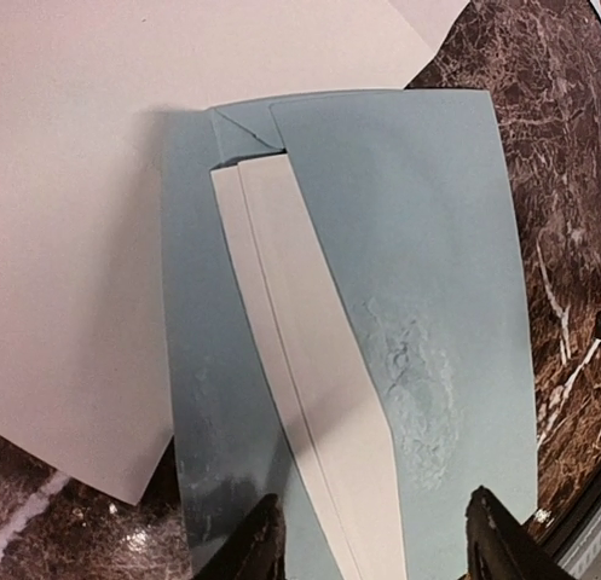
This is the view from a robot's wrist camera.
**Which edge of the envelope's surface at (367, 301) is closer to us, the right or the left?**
the left edge

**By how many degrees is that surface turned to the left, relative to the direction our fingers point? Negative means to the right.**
-35

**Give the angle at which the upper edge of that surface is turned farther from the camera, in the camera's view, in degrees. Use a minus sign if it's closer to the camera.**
-7

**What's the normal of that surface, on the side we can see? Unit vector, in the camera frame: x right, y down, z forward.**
x=0.40, y=0.07, z=-0.91

